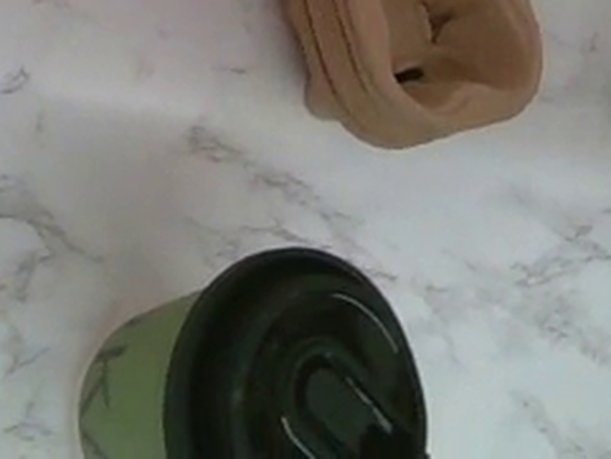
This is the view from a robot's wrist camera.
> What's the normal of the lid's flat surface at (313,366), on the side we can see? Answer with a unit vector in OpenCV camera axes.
x=0.54, y=-0.19, z=-0.82
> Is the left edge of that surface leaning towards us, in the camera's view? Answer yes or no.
yes
